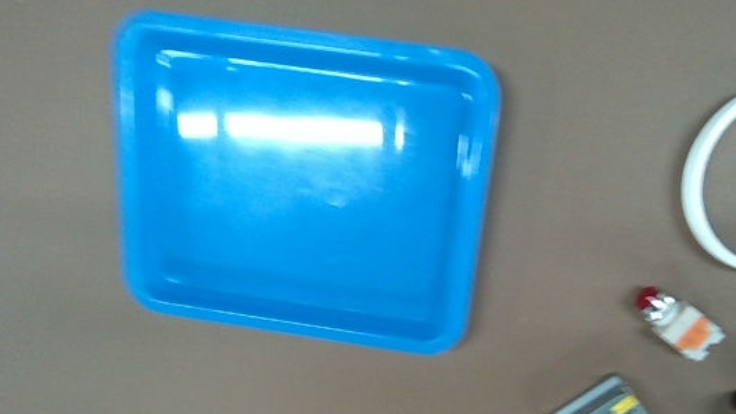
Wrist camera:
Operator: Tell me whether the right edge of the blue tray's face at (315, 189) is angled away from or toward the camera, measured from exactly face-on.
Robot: toward the camera
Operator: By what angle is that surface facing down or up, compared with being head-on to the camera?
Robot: 2 degrees down
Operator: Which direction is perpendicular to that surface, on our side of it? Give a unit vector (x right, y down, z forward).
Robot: [-0.21, 0.06, -0.98]
